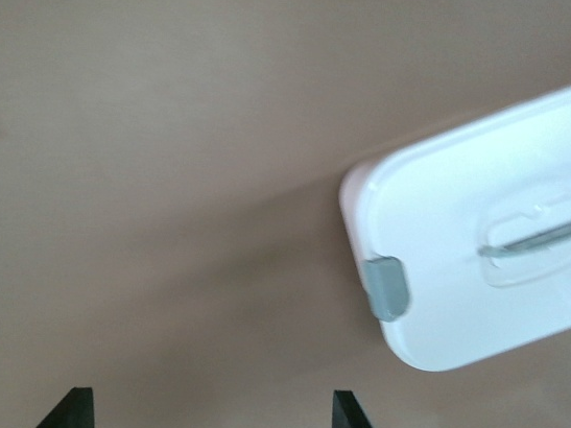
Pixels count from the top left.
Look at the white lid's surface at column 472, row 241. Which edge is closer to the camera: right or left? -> Left.
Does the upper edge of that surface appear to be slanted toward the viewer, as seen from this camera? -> Yep.
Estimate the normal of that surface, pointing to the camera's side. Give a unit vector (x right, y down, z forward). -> x=0.19, y=0.21, z=-0.96
